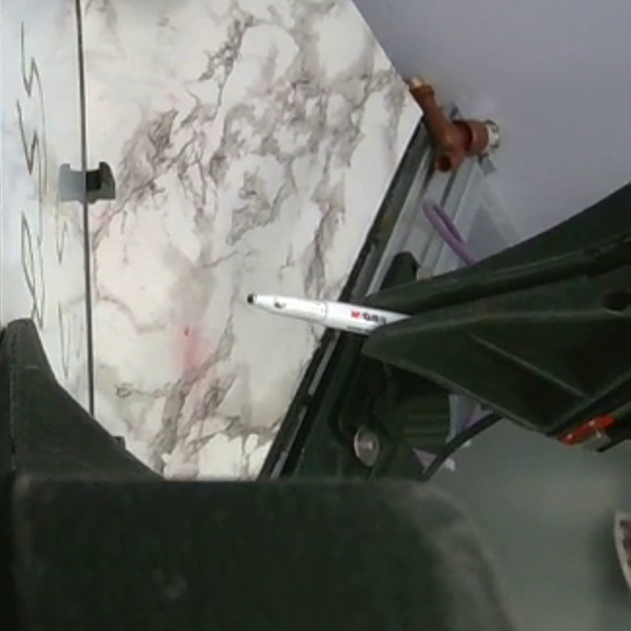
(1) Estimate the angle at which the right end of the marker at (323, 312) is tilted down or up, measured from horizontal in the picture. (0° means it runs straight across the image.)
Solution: 9 degrees down
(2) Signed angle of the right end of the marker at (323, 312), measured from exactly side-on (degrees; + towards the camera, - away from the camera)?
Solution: -26
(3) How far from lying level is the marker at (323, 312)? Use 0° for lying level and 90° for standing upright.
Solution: 28 degrees
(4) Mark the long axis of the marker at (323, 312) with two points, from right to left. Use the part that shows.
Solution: (404, 326) and (248, 300)
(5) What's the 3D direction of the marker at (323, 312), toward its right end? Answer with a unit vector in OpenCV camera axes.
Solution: (0.89, 0.14, 0.43)
